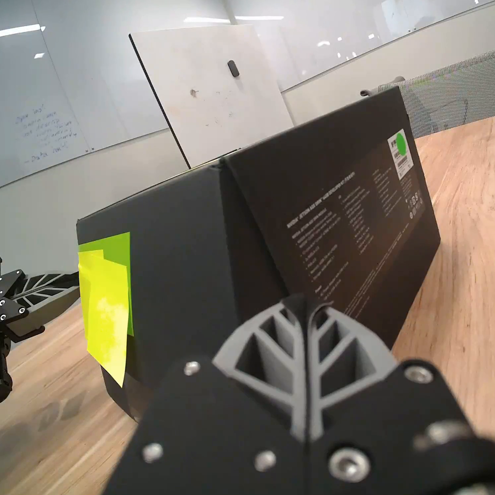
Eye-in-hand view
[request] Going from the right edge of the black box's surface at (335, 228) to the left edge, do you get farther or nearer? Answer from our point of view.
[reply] nearer
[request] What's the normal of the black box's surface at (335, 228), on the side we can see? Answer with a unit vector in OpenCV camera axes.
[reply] (0.64, -0.04, -0.77)
